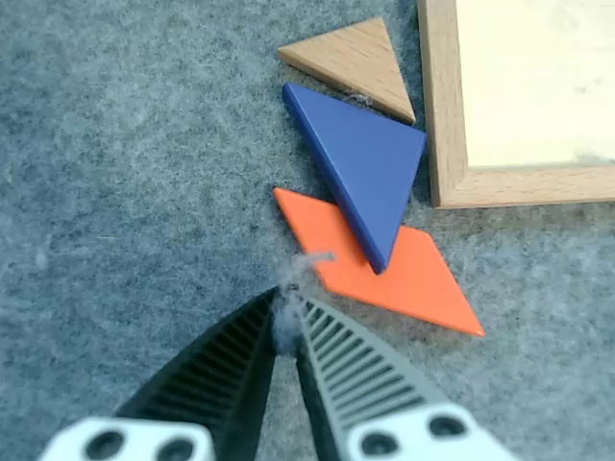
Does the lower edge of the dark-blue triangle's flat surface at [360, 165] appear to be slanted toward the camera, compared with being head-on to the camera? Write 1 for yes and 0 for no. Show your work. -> Normal (right, down, forward): [0.10, -0.31, -0.94]
Result: 1
